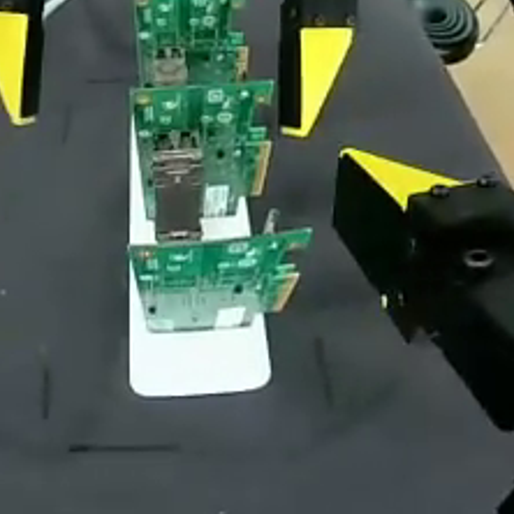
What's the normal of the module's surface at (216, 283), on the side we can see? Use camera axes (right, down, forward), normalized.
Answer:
(0.11, 0.90, -0.42)
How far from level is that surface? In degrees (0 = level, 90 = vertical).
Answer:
90°.
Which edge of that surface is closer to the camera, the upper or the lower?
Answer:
The upper edge.
